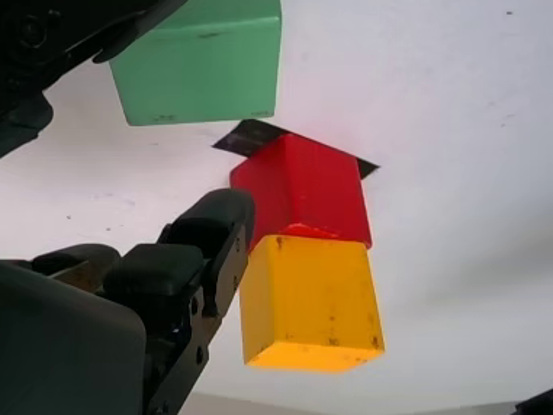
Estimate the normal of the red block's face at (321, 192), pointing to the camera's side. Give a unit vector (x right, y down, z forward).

[0.62, -0.41, -0.67]

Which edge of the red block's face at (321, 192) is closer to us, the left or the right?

Left

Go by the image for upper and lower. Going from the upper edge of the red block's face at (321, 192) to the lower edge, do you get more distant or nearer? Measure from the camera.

Nearer

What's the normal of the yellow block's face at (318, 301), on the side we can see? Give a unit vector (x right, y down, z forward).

[0.31, -0.46, -0.83]

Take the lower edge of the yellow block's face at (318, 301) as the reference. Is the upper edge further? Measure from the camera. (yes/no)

Yes

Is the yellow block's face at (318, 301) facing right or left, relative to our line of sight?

Right

